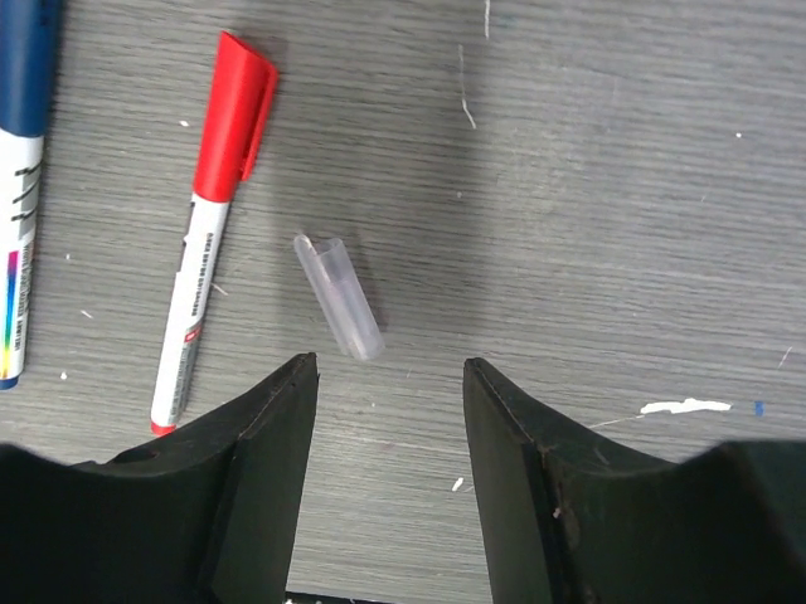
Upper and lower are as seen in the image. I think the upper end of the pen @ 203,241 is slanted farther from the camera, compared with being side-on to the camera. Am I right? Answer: No.
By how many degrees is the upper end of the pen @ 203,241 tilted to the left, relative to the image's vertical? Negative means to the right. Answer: -13
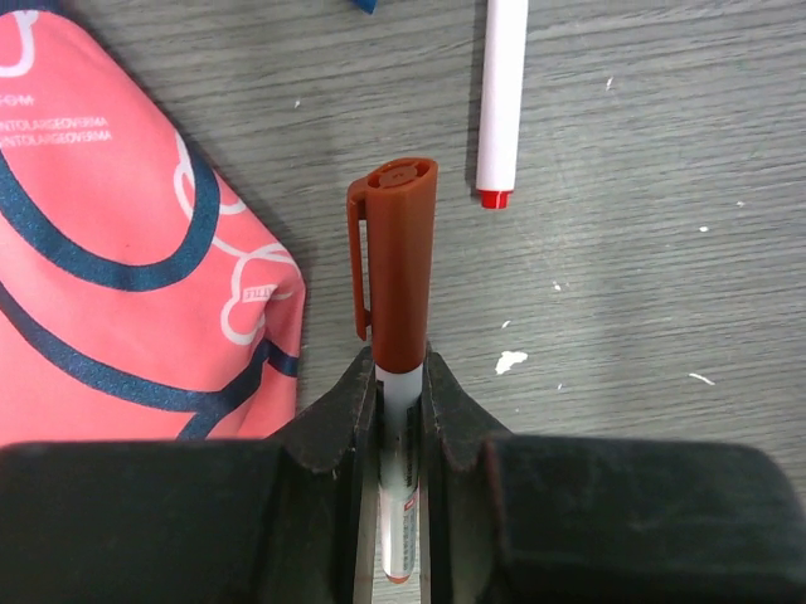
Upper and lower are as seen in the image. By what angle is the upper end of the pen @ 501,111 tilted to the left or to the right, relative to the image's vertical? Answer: 5 deg right.
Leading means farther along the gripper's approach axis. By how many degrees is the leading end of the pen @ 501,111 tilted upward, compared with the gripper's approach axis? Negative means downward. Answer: 58
